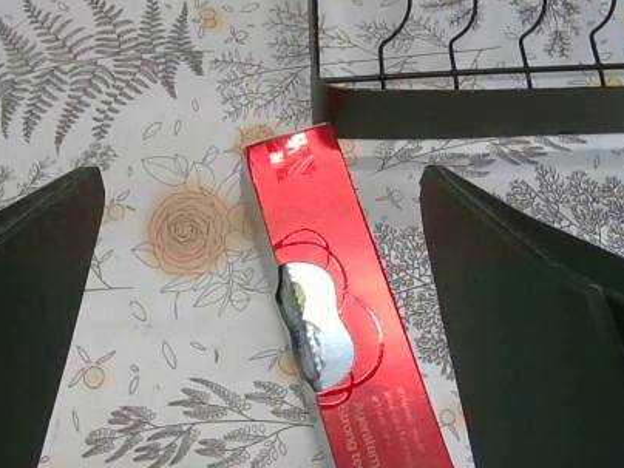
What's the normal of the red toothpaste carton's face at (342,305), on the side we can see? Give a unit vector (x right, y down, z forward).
[0.02, -0.24, -0.97]
